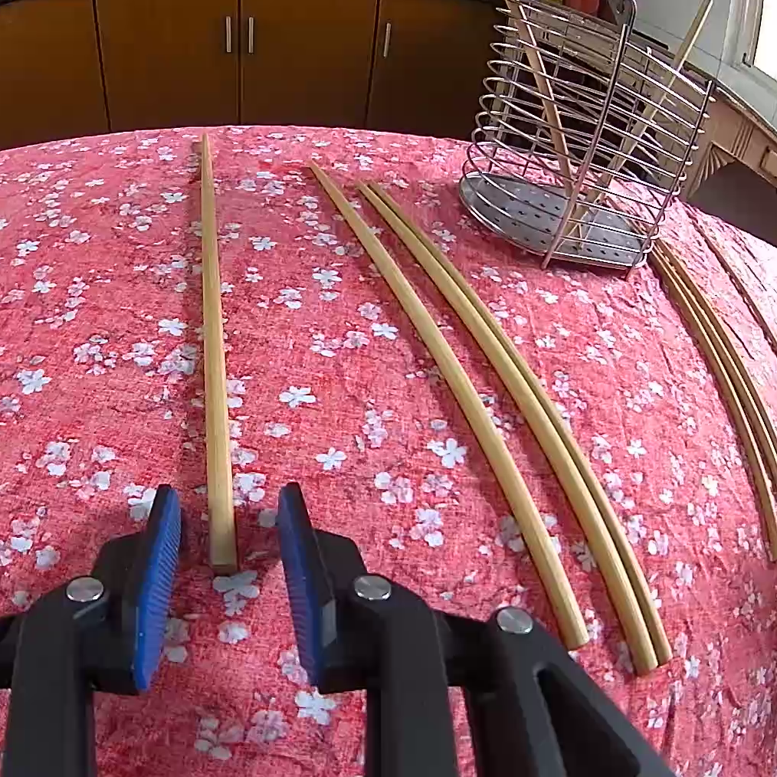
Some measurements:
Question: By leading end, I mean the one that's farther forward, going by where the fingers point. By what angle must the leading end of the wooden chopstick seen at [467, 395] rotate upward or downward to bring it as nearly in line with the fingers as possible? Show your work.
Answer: Ends: upper [310, 163]; lower [578, 647]
Axis, lower to upper (right, down, forward): (-0.39, -0.78, 0.50)
Fingers: (-0.32, -0.28, 0.90)
Result: turn it 36 deg downward

